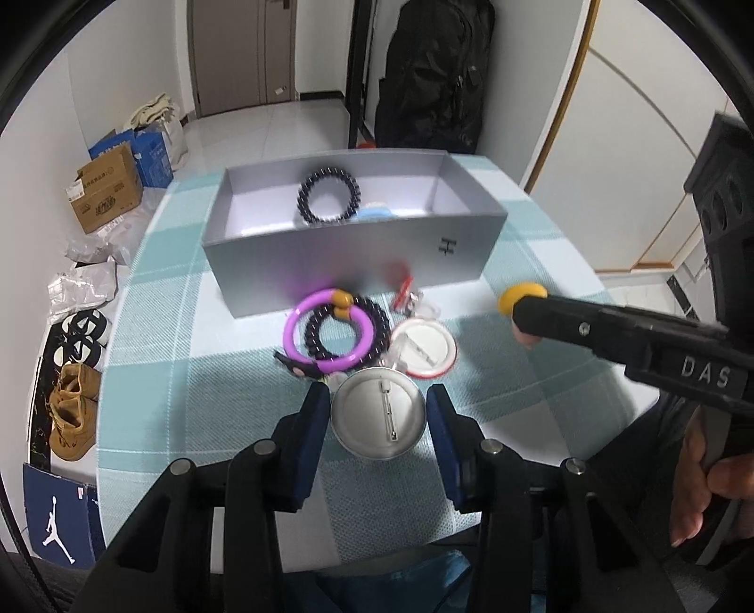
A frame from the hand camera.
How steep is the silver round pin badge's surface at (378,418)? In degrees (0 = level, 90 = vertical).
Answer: 10 degrees.
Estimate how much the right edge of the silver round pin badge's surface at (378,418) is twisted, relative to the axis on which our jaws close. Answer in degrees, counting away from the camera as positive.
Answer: -4
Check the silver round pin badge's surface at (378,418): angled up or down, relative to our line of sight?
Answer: Up.
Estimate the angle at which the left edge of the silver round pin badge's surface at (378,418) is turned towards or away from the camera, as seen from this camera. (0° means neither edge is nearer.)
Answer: 3 degrees away.
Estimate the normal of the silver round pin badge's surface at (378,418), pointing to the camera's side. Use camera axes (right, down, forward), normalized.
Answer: [-0.05, -0.53, -0.85]
